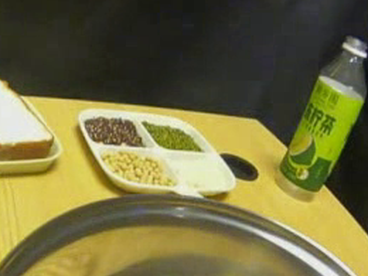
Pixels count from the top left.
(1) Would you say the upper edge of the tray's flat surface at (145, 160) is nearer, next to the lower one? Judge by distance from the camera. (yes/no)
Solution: No.
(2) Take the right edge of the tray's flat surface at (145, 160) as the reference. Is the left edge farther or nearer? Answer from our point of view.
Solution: Nearer.
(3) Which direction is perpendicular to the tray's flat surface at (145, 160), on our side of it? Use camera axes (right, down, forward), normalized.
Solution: (0.32, -0.86, -0.40)
